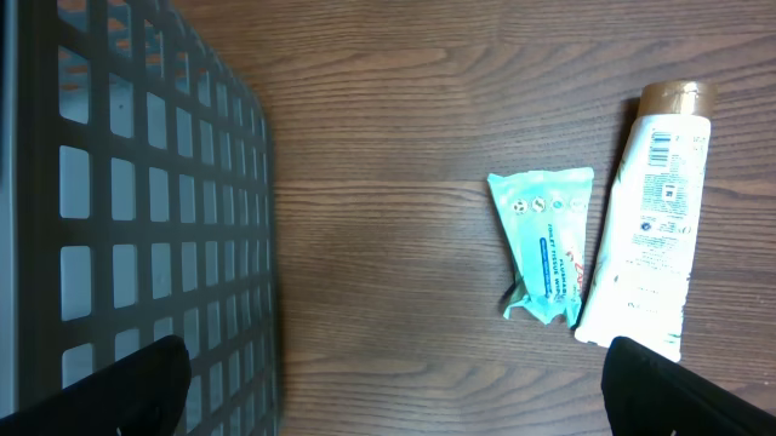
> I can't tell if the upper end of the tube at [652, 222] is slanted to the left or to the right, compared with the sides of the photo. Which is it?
right
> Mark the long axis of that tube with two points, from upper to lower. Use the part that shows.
[677, 82] and [627, 354]
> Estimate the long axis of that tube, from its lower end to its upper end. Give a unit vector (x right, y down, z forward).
(0.12, -0.99, -0.09)
